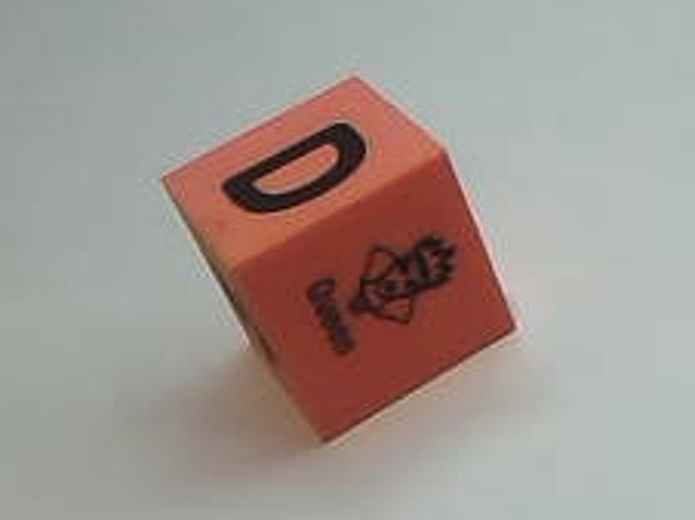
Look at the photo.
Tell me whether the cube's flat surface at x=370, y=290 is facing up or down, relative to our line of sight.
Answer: down
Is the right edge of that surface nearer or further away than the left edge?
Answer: further away
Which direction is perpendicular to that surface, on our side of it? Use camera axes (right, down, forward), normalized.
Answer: (0.36, 0.41, -0.84)
